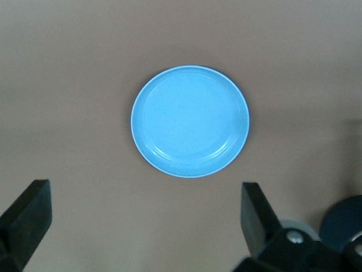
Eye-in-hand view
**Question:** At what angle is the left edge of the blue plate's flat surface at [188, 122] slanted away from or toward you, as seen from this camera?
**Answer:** 3° toward

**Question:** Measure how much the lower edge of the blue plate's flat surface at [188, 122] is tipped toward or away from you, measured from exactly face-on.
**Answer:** 20° away

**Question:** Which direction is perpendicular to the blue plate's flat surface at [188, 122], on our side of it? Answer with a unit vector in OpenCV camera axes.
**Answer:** [0.03, 0.37, -0.93]

